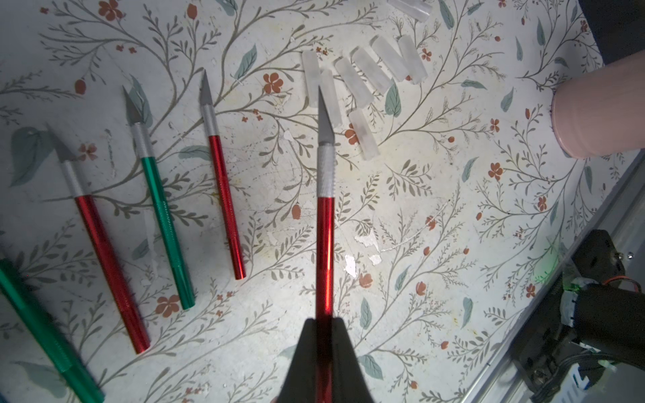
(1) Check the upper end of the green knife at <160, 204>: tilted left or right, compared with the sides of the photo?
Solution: left
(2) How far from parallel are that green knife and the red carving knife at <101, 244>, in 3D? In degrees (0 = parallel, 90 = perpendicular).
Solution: 4°
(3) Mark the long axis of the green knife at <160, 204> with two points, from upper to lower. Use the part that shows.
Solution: <127, 87> and <190, 307>
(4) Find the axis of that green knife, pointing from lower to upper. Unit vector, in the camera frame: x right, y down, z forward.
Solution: [-0.27, -0.96, -0.04]
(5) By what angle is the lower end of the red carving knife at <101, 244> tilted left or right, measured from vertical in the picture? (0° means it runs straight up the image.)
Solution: 22° right
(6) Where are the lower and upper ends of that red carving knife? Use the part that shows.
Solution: <144, 350> and <54, 126>
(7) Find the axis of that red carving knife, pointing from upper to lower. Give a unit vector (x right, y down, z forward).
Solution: [0.33, 0.94, 0.07]
